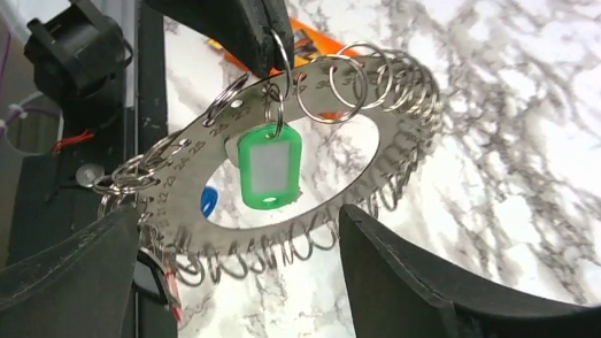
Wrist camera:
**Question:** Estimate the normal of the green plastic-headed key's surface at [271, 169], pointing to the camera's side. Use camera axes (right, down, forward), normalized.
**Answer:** [0.18, 0.76, -0.62]

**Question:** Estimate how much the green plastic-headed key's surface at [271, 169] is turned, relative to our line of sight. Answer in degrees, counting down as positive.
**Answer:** 50

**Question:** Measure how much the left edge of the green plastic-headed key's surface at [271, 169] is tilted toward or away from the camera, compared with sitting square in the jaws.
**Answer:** 6° toward

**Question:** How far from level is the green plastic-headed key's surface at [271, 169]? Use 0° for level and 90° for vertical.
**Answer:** 83°

